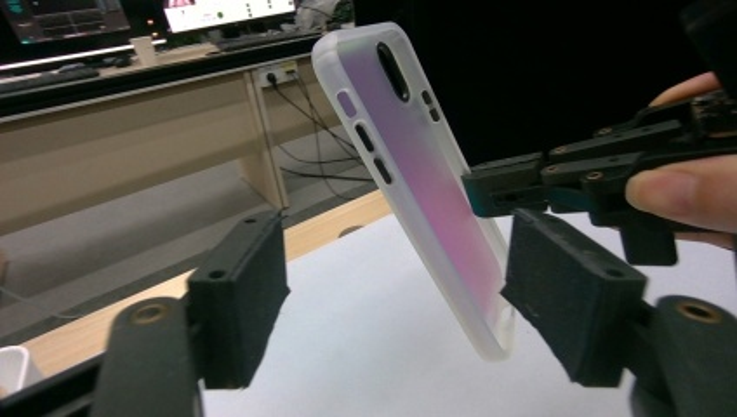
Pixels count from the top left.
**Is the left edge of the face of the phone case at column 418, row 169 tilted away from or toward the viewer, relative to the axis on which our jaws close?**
toward the viewer

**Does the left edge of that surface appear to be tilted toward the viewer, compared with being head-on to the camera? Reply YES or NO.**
YES

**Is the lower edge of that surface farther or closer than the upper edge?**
closer

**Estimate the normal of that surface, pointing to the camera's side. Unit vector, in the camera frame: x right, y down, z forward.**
x=0.80, y=-0.35, z=-0.48

